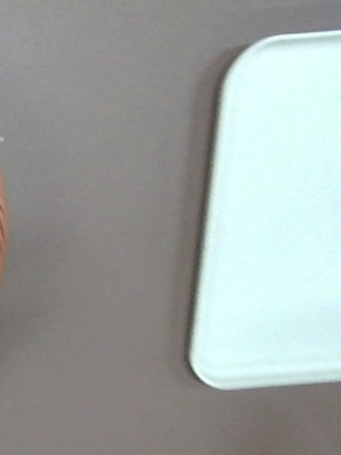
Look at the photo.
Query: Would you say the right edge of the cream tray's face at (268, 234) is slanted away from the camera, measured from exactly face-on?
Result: yep
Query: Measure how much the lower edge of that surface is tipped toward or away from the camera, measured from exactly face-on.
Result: 12° away from the camera
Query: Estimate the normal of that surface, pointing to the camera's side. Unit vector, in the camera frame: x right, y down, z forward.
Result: [0.47, 0.15, -0.87]
